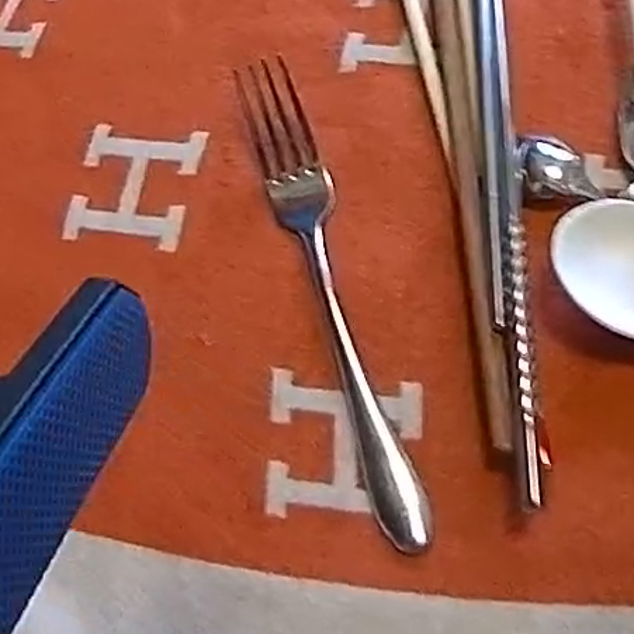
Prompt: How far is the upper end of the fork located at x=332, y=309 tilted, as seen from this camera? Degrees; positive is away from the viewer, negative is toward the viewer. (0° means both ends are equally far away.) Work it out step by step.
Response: Ends: upper x=261, y=59; lower x=417, y=553
Axis, lower to upper (right, down, forward): [-0.26, -0.91, 0.33]
Result: 21

